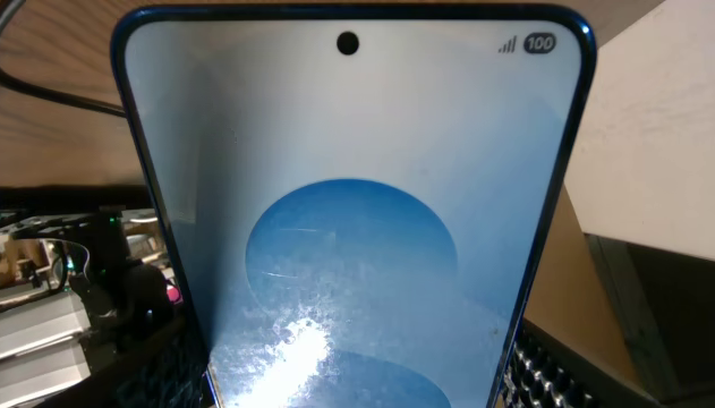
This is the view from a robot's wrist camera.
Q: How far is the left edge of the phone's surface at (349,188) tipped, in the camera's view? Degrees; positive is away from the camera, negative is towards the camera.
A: 4
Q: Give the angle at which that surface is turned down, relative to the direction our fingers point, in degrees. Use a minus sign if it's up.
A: 0
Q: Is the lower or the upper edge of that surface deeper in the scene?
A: The lower edge
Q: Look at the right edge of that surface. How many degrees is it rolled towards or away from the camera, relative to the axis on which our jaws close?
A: Towards the camera by 2 degrees
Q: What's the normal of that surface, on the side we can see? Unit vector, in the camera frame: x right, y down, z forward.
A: (-0.04, 0.44, -0.90)
